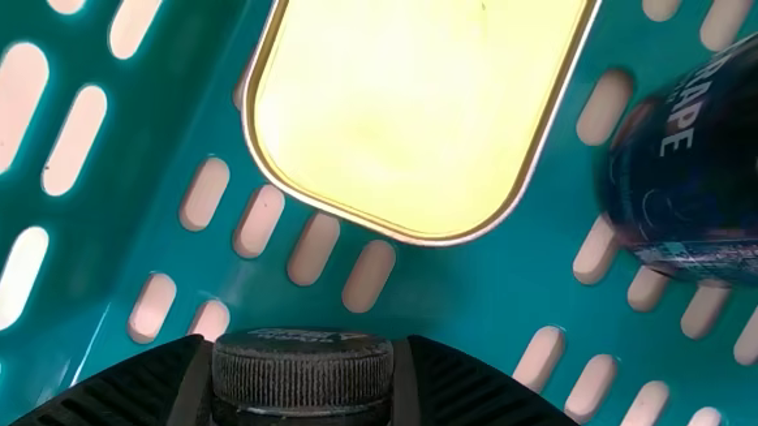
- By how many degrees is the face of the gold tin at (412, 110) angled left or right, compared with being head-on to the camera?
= 8 deg right
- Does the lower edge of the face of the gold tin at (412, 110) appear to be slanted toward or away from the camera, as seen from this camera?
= toward
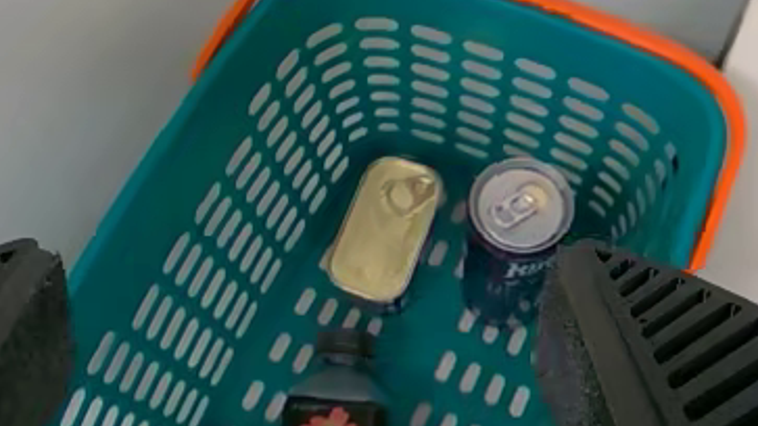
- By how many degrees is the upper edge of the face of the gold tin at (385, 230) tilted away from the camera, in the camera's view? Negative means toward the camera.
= 22
